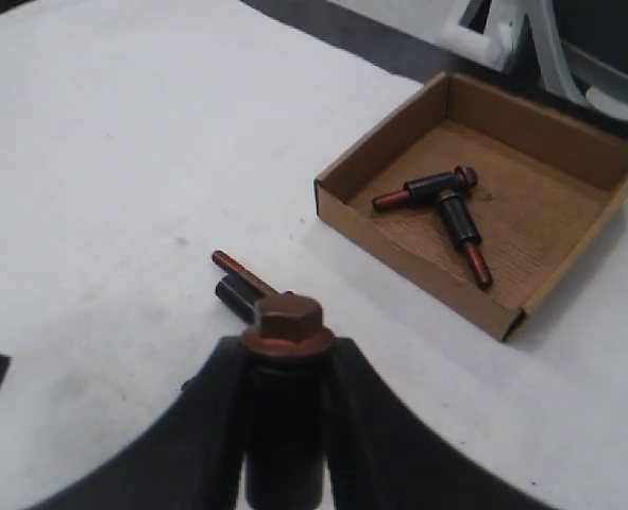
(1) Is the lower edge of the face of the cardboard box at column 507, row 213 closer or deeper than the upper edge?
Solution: closer
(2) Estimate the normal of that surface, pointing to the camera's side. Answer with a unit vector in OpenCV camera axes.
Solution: x=-0.04, y=-0.58, z=-0.81
